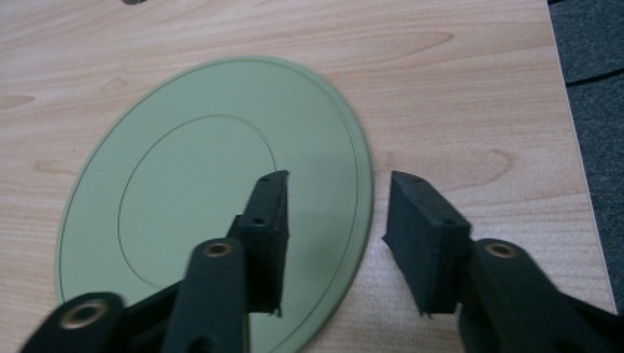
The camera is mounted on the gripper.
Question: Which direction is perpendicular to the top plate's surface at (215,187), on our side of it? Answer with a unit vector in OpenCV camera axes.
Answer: [-0.28, -0.37, -0.88]

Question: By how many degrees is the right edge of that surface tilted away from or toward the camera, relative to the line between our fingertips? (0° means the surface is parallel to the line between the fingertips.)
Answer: 17 degrees toward

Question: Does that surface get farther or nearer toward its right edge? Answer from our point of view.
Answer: Nearer

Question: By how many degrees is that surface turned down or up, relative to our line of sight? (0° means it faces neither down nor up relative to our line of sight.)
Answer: 24 degrees up

